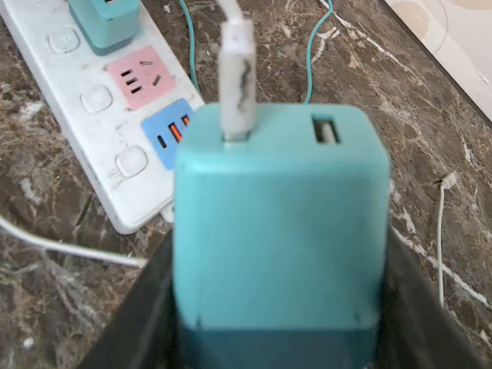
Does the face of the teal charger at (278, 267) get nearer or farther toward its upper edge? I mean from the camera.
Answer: nearer
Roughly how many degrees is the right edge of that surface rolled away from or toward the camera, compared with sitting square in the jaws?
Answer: away by 2 deg
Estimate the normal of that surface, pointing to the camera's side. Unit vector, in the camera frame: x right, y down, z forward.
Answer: [-0.04, 0.53, -0.85]
